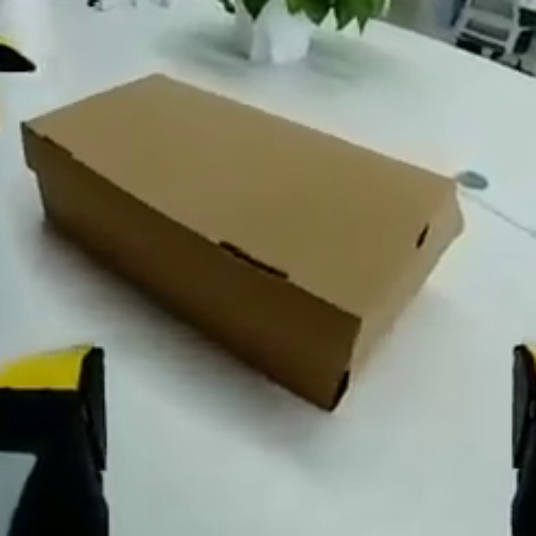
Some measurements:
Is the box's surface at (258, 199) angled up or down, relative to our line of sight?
Up

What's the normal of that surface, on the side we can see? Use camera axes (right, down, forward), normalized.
[0.05, -0.73, -0.68]

